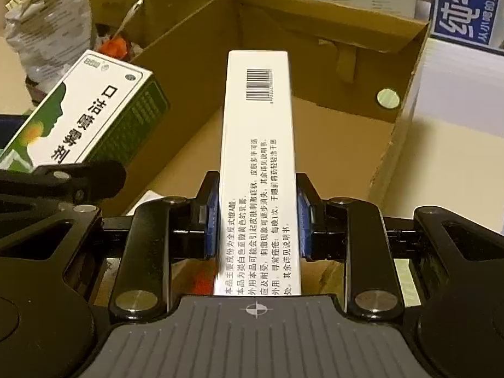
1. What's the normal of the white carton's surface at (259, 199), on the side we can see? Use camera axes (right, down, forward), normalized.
[-0.03, -0.44, -0.90]
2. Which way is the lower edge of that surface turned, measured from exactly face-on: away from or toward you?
toward me
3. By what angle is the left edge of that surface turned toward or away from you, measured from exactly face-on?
away from me by 1 degree
